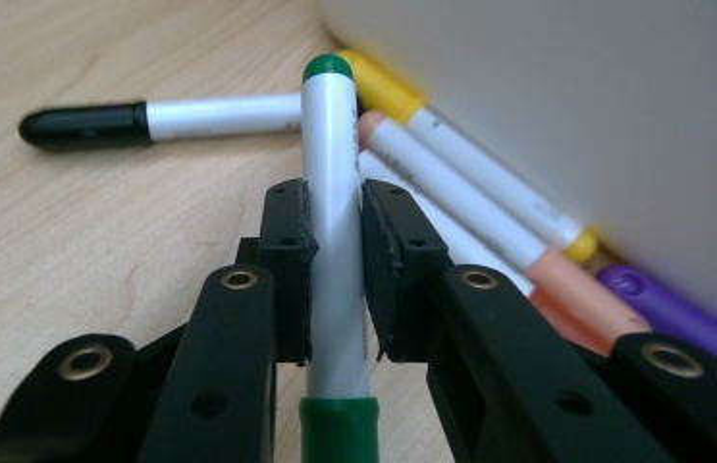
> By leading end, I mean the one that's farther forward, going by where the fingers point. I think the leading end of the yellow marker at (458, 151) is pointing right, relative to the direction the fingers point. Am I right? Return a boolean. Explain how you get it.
Ends: left (338, 55); right (589, 257)
Axis, right to left (right, down, forward): (-0.73, -0.67, 0.13)
Fingers: (-0.11, -0.30, 0.95)
Result: false
